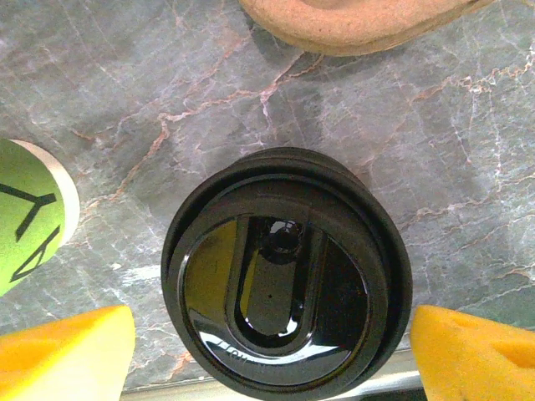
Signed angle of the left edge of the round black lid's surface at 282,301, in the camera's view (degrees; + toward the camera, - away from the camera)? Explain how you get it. Normal (right, down, forward): x=-0.05, y=0.18, z=-0.98
Result: 0
